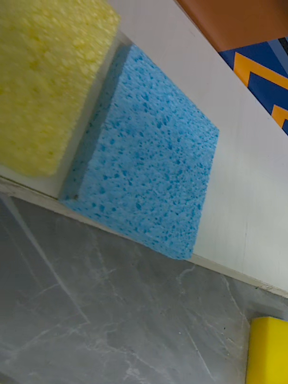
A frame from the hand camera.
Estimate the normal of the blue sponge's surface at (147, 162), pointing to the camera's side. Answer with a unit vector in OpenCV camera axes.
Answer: [0.65, -0.20, -0.73]
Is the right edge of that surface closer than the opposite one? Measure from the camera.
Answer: No.
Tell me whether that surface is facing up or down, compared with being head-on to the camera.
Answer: Up.
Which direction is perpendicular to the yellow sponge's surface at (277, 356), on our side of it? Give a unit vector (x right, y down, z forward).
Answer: [0.64, -0.22, -0.74]
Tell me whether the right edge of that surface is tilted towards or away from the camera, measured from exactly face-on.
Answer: Away from the camera.
